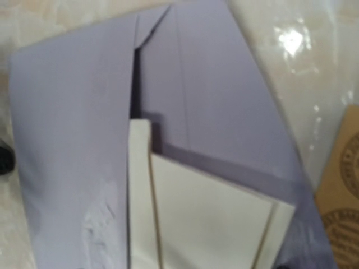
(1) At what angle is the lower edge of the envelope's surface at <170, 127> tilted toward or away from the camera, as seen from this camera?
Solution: 2 degrees away from the camera
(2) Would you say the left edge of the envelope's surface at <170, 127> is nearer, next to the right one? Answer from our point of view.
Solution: no
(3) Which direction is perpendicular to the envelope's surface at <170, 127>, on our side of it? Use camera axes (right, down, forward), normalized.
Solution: (-0.42, 0.05, -0.91)
